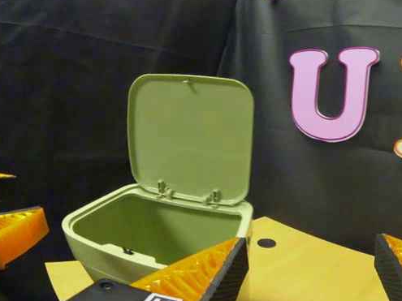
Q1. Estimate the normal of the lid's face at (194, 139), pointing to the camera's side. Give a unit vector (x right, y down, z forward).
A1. x=-0.30, y=0.21, z=-0.93

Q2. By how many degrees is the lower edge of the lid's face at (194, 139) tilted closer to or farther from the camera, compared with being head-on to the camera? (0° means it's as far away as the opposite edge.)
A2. farther by 10°

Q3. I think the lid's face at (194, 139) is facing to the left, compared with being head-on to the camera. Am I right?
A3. yes

